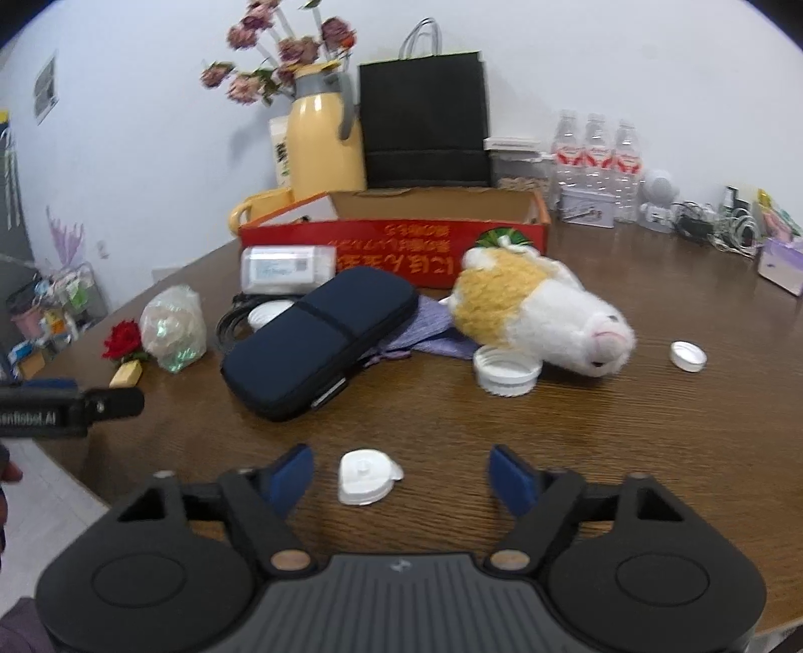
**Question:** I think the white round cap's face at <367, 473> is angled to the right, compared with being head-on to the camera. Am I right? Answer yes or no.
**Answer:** No.

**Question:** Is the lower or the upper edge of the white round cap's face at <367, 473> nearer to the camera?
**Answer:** Lower.

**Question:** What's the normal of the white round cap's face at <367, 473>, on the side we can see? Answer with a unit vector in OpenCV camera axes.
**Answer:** (-0.11, -0.85, -0.51)

